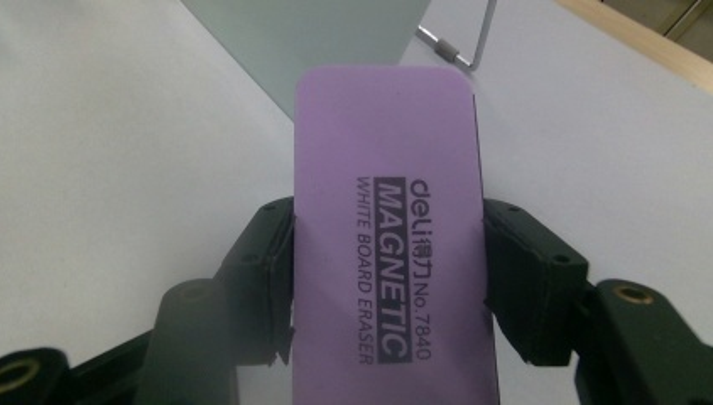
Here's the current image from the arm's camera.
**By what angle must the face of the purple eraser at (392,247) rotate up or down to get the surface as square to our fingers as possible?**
Turn it down by 29°.

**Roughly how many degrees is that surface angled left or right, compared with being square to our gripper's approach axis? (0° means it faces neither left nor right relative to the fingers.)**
0°.

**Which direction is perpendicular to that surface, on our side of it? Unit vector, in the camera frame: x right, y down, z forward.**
(0.01, -0.18, -0.98)

